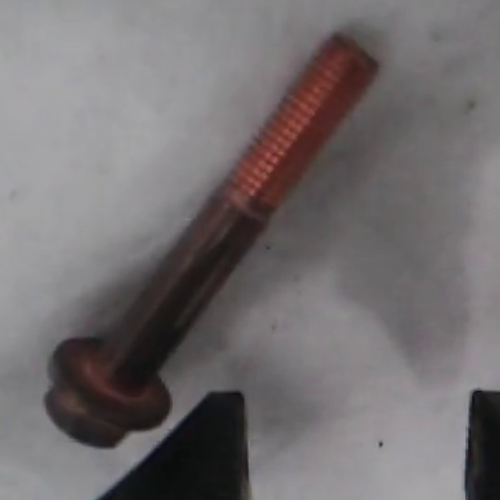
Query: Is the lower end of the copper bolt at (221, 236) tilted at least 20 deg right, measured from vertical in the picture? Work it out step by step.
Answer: Ends: lower (73, 438); upper (359, 46)
Result: Nope.
